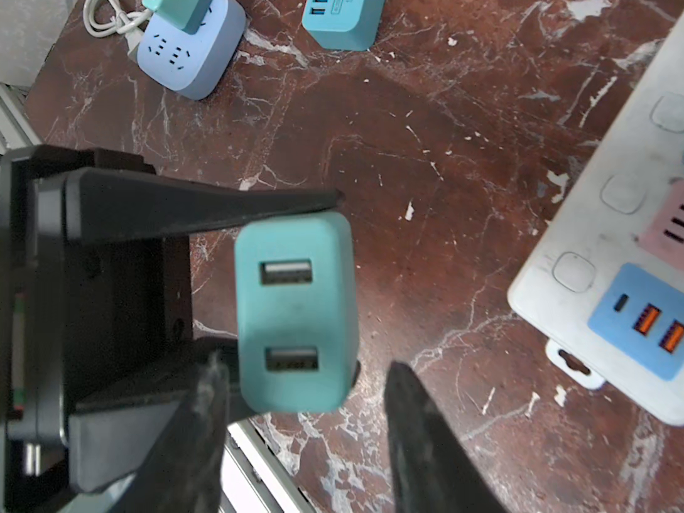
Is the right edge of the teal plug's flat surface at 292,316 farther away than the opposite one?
Nope
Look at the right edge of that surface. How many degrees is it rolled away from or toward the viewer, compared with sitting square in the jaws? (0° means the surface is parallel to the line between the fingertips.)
12° toward
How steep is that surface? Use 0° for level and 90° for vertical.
20°
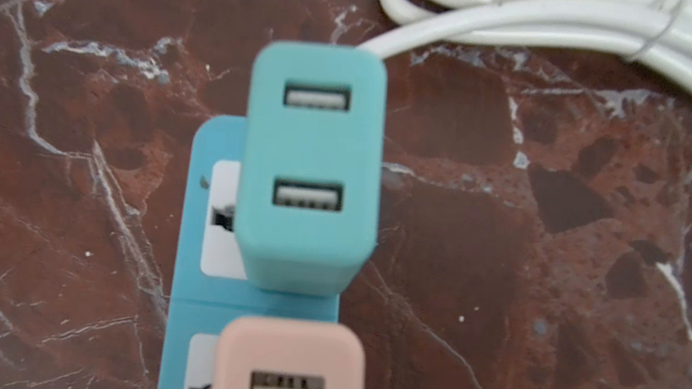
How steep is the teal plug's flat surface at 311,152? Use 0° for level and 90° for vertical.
2°
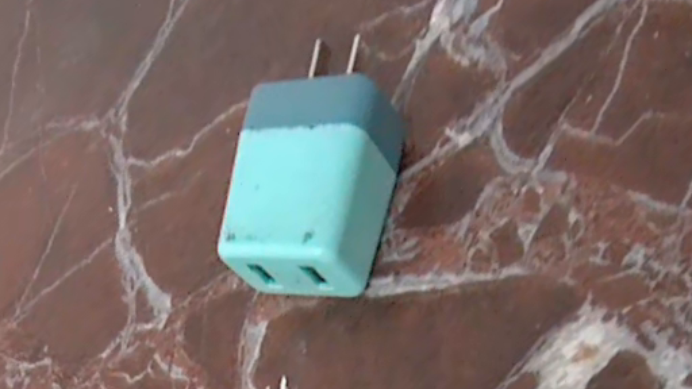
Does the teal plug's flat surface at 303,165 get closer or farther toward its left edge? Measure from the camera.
Farther
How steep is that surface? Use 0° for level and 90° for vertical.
2°
